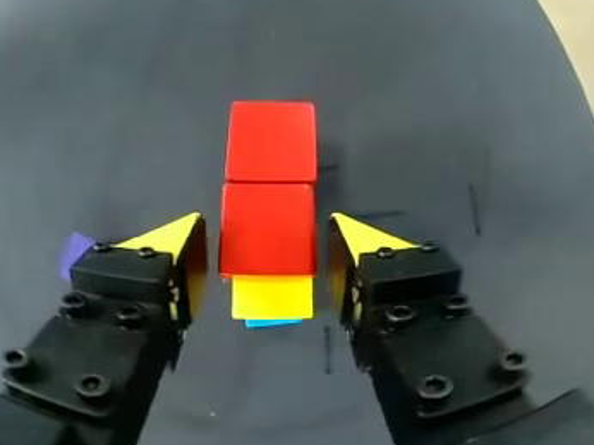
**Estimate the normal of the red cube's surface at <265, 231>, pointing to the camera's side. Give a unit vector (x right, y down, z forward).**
x=0.01, y=-0.03, z=-1.00

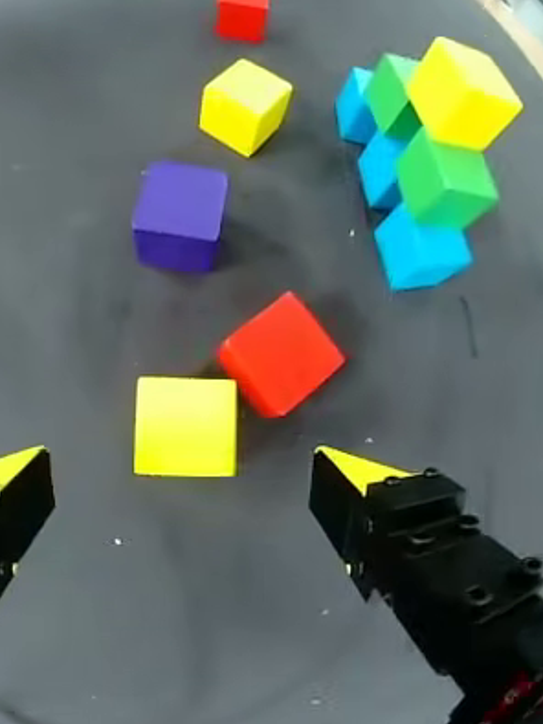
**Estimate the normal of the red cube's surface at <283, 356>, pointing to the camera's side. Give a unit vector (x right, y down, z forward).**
x=0.23, y=-0.15, z=-0.96

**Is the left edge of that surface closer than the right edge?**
yes

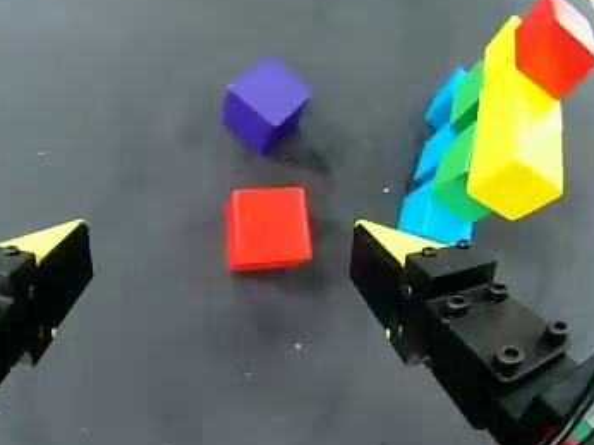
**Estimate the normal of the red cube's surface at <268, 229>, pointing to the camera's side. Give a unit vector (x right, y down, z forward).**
x=0.24, y=-0.24, z=-0.94

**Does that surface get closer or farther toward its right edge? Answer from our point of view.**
farther

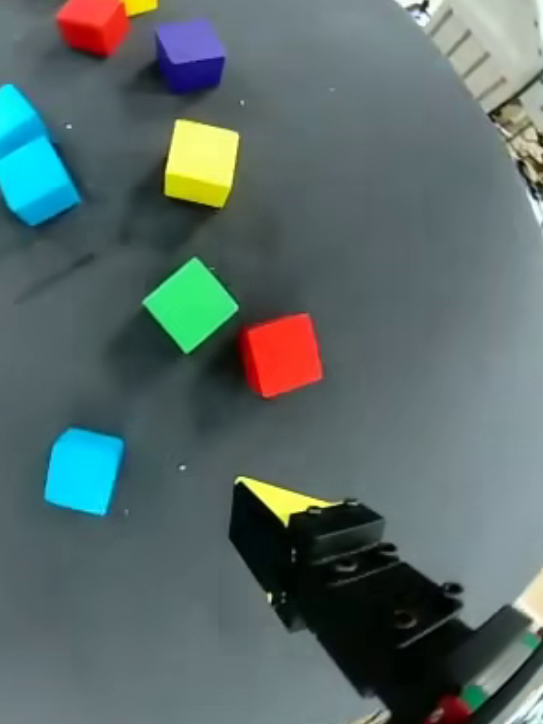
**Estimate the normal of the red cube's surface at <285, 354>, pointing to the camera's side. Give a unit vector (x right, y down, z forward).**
x=0.28, y=0.08, z=-0.96

